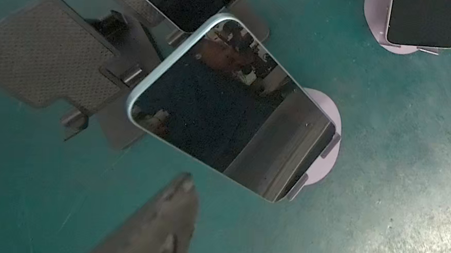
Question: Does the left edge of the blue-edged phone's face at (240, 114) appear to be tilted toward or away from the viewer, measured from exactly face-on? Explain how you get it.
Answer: Normal (right, down, forward): x=0.37, y=0.54, z=-0.75
Result: Toward.

